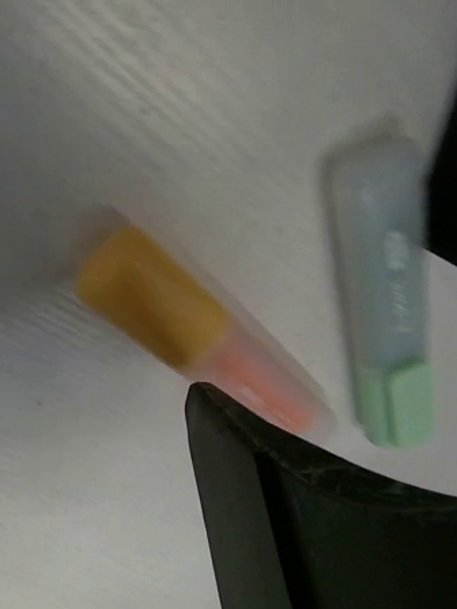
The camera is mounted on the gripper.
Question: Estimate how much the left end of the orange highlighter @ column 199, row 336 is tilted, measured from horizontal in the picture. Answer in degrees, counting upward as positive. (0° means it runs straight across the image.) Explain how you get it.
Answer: Ends: left column 89, row 253; right column 319, row 427
Result: 37

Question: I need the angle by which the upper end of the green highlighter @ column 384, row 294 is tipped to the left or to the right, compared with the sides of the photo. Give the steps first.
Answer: Ends: upper column 370, row 140; lower column 397, row 447
Result: 5° left

